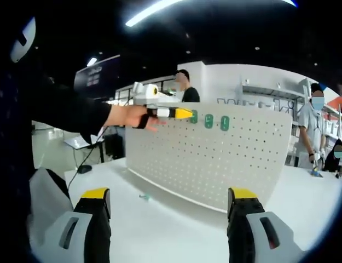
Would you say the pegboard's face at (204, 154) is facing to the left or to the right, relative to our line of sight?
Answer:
To the left.
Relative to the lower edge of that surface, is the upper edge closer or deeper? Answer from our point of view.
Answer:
Closer.
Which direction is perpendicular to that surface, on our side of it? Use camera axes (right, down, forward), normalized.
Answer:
[-0.57, 0.08, -0.82]
